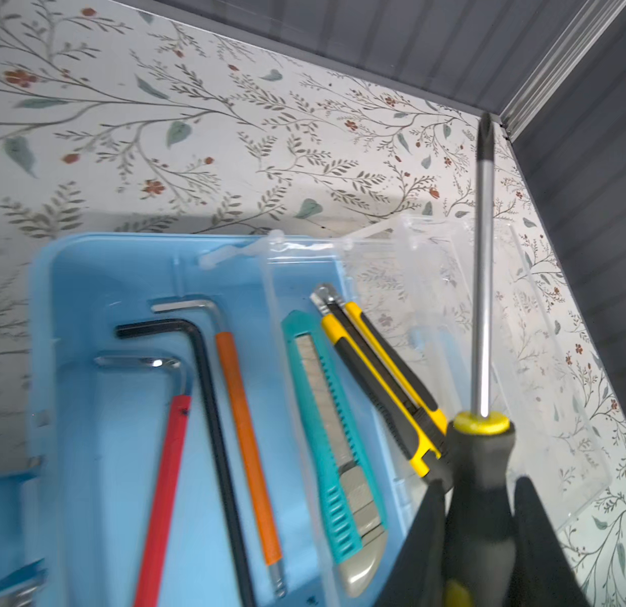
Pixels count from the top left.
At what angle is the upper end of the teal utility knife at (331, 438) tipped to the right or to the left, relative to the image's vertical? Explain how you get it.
Ends: upper (295, 310); lower (373, 585)
Result: 16 deg left

